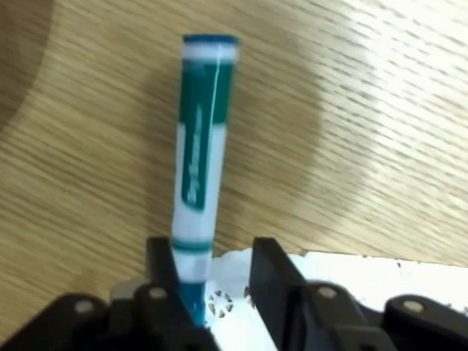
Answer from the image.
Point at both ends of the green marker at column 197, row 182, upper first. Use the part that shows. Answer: column 208, row 34 and column 187, row 324
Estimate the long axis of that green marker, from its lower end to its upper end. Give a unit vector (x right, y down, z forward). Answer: x=0.08, y=-0.98, z=-0.20
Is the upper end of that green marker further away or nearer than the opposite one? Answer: nearer
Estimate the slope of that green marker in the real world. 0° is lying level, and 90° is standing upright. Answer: 3°
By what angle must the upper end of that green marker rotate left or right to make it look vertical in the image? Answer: turn it left by 4°
